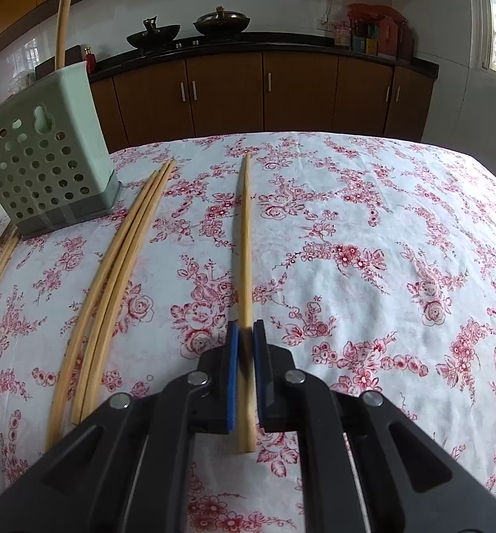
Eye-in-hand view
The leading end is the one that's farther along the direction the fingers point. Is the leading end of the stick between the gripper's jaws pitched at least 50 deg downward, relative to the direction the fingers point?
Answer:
no
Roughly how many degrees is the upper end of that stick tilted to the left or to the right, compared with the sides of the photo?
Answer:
0 deg
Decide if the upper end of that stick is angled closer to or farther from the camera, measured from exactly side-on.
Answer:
farther
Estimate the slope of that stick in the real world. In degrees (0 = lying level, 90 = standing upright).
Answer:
0 deg
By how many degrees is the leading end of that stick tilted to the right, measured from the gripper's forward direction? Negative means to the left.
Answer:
0
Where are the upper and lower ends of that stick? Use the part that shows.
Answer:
(246,154) and (245,452)
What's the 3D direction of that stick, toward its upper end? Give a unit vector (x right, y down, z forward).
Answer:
x=0.00, y=-0.77, z=0.64
